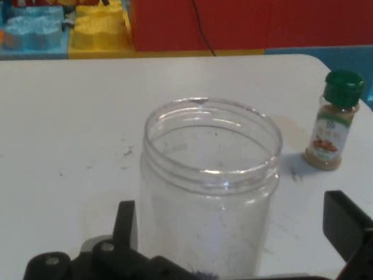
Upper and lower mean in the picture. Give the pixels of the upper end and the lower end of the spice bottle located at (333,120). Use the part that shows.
(347,70) and (320,168)
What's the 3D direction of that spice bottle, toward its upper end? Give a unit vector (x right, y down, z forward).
(0.06, -0.84, -0.53)
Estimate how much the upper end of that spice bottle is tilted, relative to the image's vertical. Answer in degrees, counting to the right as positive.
15
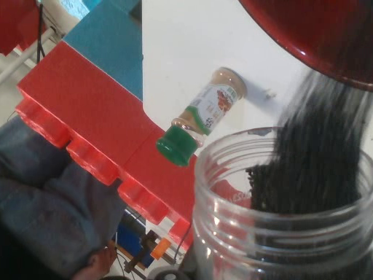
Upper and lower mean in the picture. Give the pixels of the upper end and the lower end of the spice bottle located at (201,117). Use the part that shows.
(236,74) and (166,158)
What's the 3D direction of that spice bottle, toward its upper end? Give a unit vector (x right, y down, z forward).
(0.62, -0.74, 0.28)
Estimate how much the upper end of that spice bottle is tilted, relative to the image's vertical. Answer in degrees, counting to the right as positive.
40
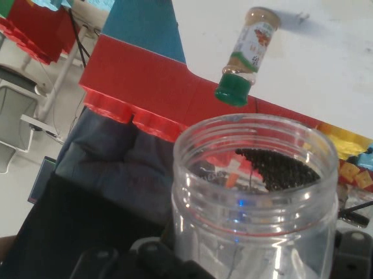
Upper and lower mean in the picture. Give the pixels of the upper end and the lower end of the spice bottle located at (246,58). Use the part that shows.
(265,8) and (228,103)
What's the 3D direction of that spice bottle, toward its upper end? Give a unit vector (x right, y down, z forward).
(0.36, -0.93, 0.12)
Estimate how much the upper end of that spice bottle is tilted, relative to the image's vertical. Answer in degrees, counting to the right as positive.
21
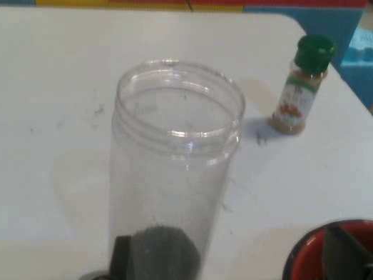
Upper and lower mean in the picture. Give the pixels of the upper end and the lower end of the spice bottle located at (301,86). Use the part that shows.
(320,36) and (284,133)
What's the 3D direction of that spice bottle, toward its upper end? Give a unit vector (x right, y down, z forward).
(0.14, -0.79, -0.60)
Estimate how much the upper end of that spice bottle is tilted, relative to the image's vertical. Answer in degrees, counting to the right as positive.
20
